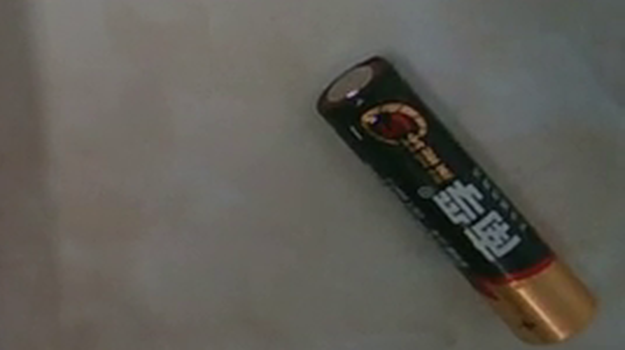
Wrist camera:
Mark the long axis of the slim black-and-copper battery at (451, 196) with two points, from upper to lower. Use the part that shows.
(345, 72) and (571, 336)
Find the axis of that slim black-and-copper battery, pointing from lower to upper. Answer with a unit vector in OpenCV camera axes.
[-0.58, -0.72, -0.39]
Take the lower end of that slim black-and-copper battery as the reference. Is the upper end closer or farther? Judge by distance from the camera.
Closer.
